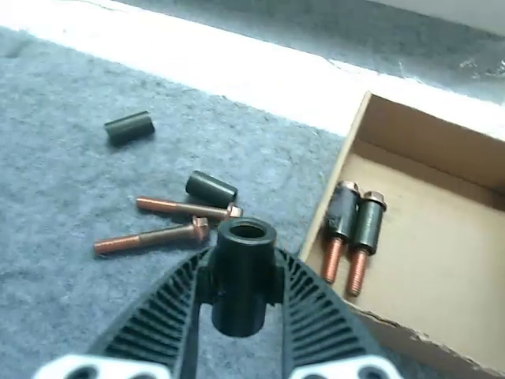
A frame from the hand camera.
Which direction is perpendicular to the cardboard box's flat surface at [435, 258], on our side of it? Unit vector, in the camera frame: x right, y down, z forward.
[0.06, -0.51, -0.86]

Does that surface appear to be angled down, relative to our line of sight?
No

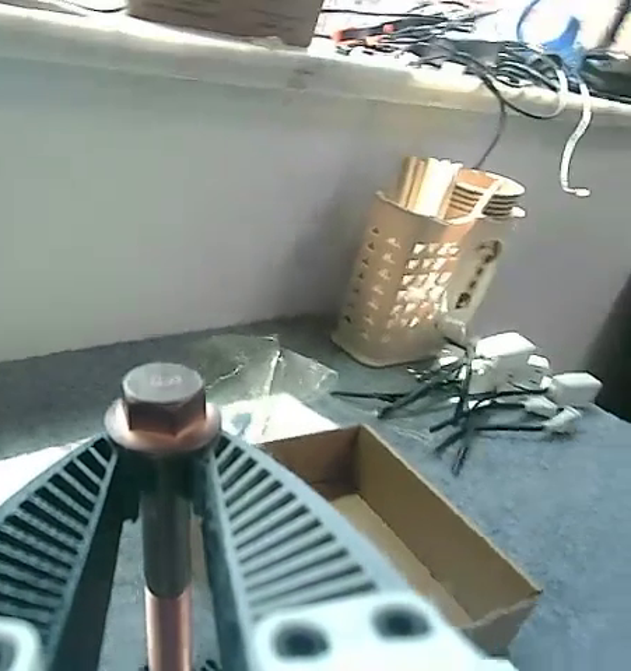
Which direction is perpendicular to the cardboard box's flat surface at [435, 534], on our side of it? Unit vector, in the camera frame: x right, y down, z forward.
[-0.79, 0.06, -0.61]

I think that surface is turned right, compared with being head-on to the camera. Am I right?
No

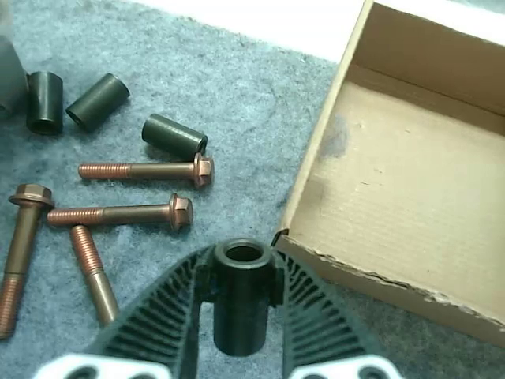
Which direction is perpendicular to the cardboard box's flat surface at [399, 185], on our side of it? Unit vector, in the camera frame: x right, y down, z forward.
[0.05, -0.38, -0.92]

